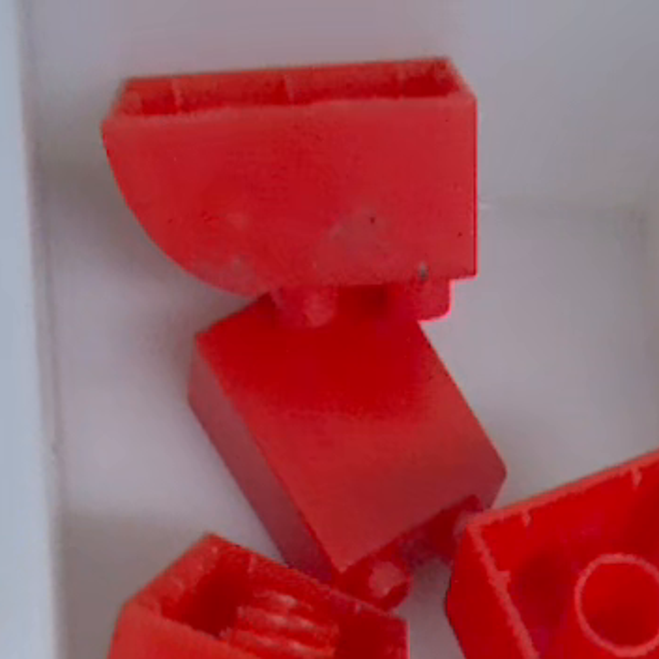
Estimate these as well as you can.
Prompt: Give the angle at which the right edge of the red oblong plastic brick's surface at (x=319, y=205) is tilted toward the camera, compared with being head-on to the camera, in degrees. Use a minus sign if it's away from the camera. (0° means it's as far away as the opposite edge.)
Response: -1

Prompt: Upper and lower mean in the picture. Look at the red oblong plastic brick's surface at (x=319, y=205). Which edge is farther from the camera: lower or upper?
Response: The lower edge

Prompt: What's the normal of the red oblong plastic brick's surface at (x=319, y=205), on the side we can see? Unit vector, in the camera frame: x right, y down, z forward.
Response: [0.02, 0.39, -0.92]

